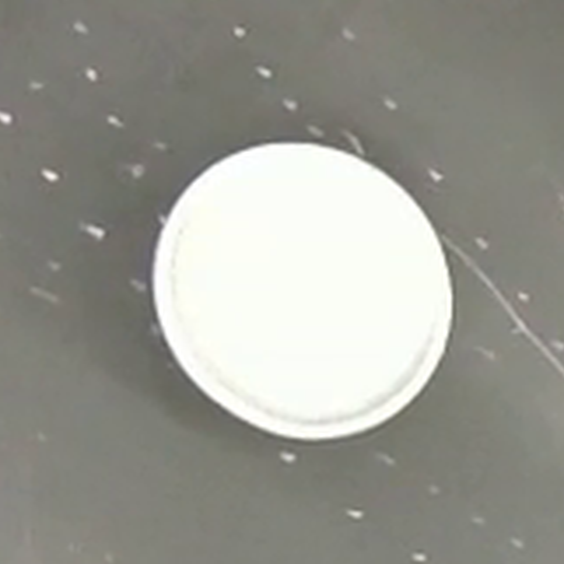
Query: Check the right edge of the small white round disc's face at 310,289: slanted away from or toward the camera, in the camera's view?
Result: away
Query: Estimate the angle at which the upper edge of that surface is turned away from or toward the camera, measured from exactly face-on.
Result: 2° away
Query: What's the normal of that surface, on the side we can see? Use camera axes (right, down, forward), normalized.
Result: [0.36, -0.04, -0.93]
